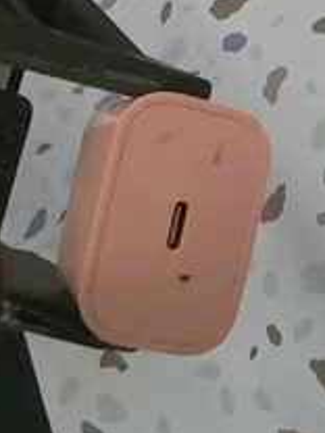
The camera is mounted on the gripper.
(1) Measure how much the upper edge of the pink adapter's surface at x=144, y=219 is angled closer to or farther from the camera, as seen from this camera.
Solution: closer by 4°
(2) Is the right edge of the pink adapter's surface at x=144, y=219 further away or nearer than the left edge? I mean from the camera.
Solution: further away
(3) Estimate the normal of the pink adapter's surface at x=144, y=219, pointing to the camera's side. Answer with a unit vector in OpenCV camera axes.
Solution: x=0.20, y=0.07, z=-0.98
